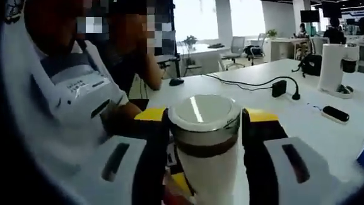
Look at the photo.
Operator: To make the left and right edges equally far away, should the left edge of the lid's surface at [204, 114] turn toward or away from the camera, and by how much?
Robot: Turn it 4 degrees toward the camera
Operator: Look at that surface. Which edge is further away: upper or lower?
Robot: Upper
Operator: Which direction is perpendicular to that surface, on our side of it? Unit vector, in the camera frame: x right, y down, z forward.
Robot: (-0.11, -0.84, -0.53)
